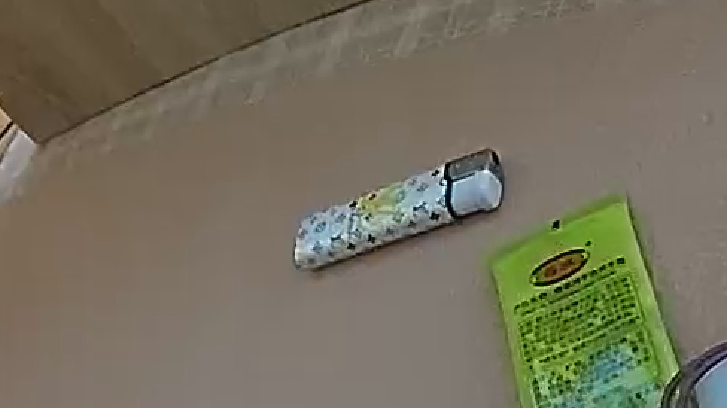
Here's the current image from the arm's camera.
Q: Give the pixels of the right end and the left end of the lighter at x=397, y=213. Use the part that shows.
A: x=507, y=177 and x=289, y=253
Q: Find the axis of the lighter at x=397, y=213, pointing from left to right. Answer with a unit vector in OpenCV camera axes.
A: x=0.78, y=-0.28, z=-0.56
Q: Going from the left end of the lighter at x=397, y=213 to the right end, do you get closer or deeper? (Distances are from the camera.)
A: closer
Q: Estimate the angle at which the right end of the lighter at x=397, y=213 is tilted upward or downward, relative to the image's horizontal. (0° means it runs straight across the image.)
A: up by 19 degrees
